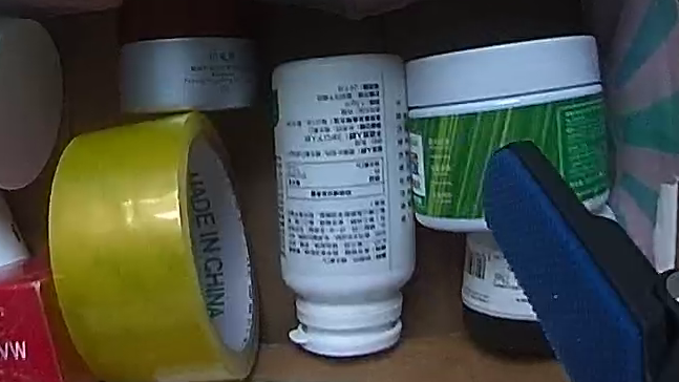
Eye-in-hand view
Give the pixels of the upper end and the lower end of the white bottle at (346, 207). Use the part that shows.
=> (332, 57) and (354, 356)
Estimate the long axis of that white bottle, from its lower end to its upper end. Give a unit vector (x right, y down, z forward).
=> x=-0.09, y=-0.98, z=-0.18
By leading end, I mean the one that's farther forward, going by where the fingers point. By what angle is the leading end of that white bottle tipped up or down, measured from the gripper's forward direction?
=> Up by 64°
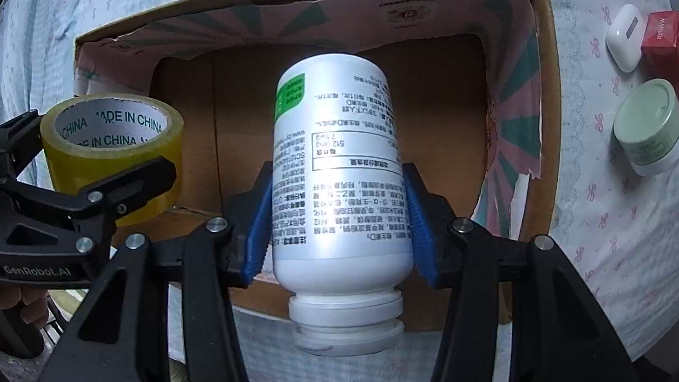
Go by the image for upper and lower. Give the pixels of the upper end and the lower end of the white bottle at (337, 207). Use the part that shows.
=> (328, 54) and (347, 355)
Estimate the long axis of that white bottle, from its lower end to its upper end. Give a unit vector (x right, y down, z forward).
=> x=-0.06, y=-0.98, z=0.20
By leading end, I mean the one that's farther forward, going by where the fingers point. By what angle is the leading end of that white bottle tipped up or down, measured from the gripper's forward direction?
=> Up by 45°
